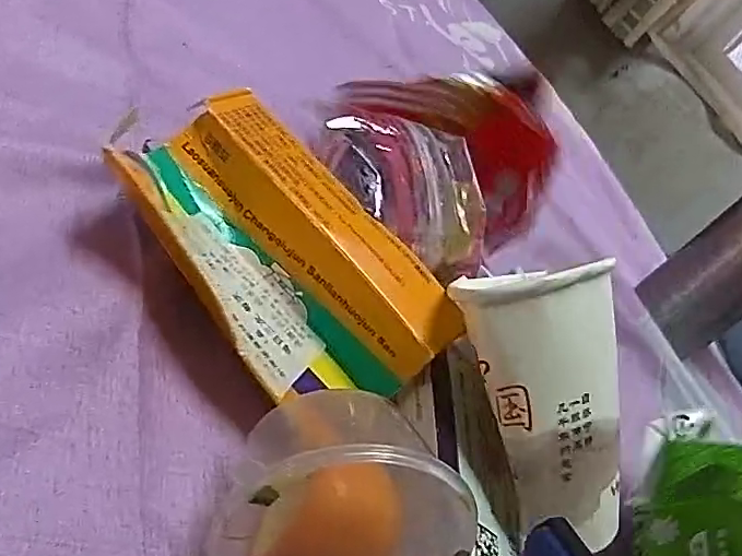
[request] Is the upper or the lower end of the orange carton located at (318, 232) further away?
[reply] upper
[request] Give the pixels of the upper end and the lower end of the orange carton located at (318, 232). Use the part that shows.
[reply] (194, 111) and (438, 357)
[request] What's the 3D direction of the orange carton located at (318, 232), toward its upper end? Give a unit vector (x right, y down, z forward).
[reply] [-0.68, -0.70, 0.19]
